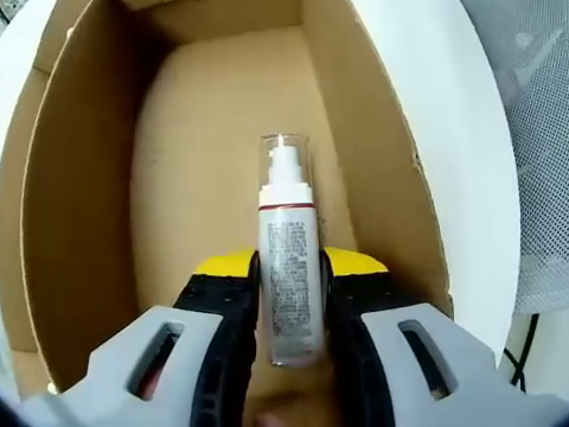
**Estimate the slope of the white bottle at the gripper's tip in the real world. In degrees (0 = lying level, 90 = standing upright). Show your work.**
Ends: lower (x=295, y=366); upper (x=286, y=135)
Axis, upper to lower (right, down, forward): (0.03, 0.95, -0.30)
Up: (-0.01, -0.12, -0.99)
Result: 10 degrees

